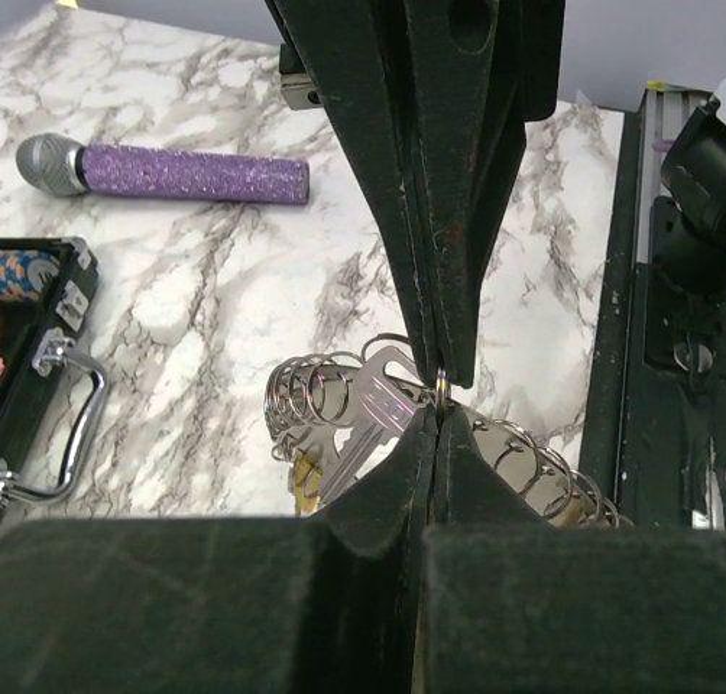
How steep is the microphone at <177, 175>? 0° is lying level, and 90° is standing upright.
3 degrees.
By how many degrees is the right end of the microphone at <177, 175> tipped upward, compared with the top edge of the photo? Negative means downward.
-4
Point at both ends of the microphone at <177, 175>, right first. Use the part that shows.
<308, 185> and <16, 162>
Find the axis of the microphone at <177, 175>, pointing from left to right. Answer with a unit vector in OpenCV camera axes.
(1.00, 0.05, -0.07)
